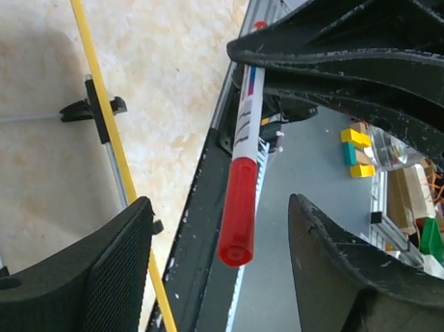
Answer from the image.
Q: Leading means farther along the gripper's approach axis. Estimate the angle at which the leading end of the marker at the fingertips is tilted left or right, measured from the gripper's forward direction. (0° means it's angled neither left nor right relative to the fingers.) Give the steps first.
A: Ends: upper (253, 66); lower (234, 267)
Axis, lower to upper (right, down, forward): (0.11, -0.76, 0.64)
Fingers: (0.00, -0.79, 0.62)
Result: Right by 6°.
